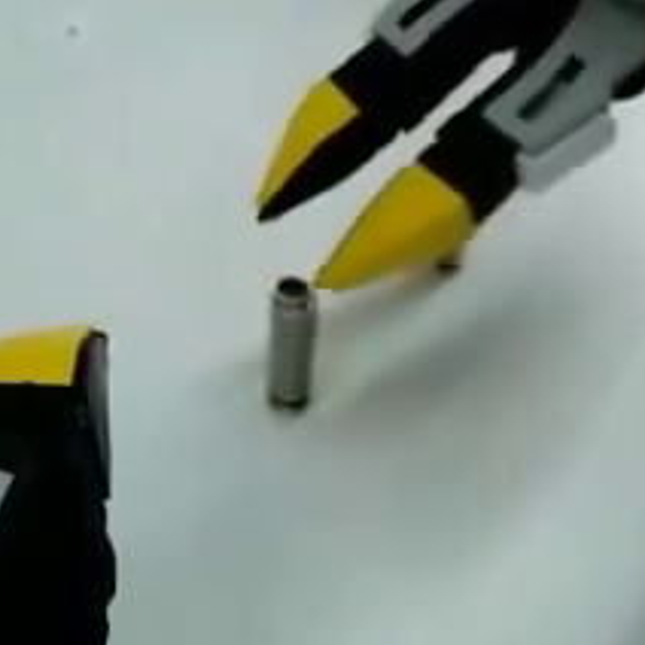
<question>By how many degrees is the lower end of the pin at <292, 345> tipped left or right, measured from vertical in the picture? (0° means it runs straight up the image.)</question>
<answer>Left by 4 deg</answer>
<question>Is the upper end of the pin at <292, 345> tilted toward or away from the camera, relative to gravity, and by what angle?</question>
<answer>Away from the camera by 2 deg</answer>
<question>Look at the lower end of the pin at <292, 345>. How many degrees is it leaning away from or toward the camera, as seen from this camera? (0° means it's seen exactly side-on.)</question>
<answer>Away from the camera by 46 deg</answer>
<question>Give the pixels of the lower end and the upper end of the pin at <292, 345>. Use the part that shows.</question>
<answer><288, 410> and <297, 279></answer>
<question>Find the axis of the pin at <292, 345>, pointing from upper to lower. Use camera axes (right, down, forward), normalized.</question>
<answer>[-0.09, 0.73, 0.68]</answer>
